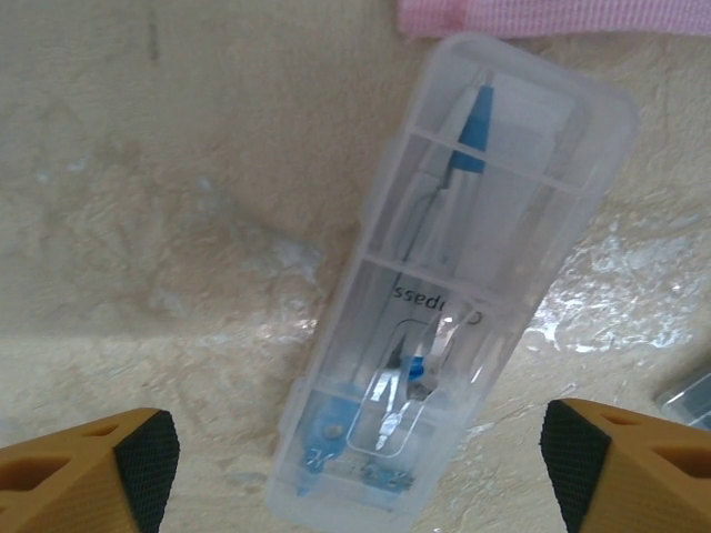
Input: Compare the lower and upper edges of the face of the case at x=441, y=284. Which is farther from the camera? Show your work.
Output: Normal (right, down, forward): [-0.01, 0.36, -0.93]
Result: the lower edge
